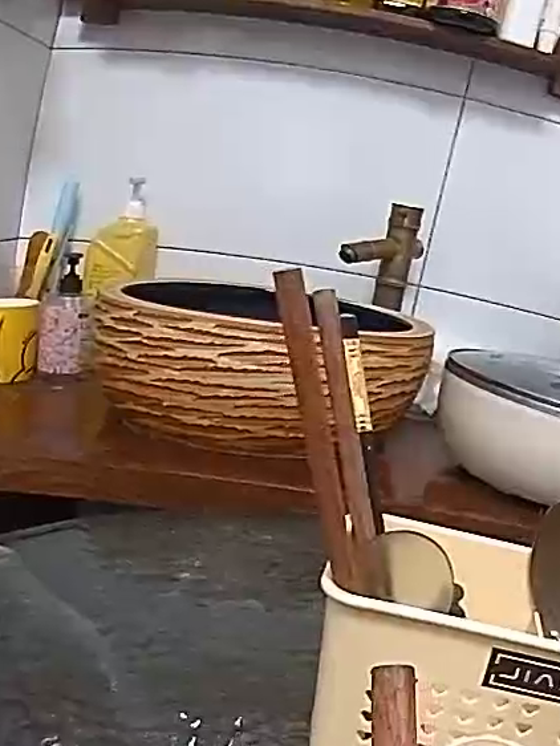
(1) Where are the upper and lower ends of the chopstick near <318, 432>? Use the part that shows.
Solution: <288, 268> and <350, 597>
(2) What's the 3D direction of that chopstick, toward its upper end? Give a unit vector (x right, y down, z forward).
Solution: x=-0.19, y=-0.96, z=-0.19
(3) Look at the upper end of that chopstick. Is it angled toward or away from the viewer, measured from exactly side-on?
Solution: Toward.
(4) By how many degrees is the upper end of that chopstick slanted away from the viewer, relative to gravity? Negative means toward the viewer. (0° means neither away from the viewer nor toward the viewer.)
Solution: -2
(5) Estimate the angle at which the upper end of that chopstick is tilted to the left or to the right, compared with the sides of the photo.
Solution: 11 degrees left.
